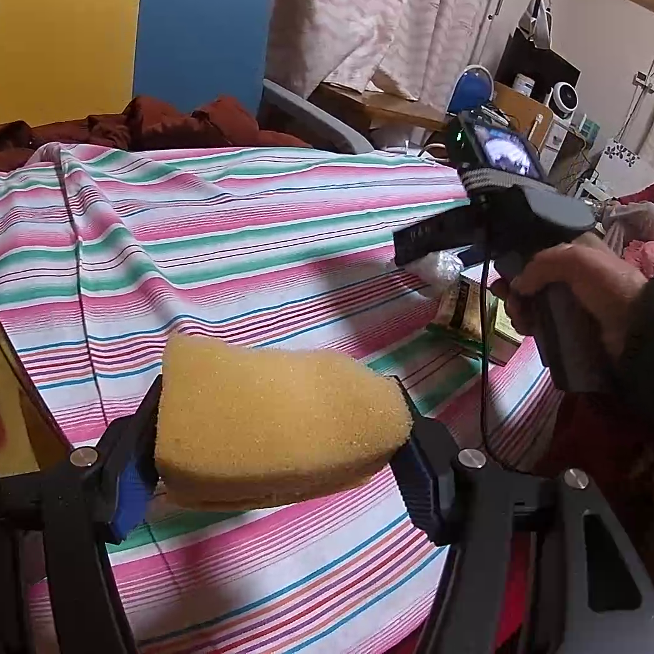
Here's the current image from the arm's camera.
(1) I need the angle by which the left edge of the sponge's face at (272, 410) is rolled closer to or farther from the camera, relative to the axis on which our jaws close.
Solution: closer by 6°
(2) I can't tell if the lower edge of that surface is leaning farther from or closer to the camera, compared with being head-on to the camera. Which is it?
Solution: closer
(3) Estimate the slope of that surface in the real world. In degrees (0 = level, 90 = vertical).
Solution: 6°
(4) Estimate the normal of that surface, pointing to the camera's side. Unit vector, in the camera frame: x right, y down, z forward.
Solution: [0.19, -0.73, -0.66]
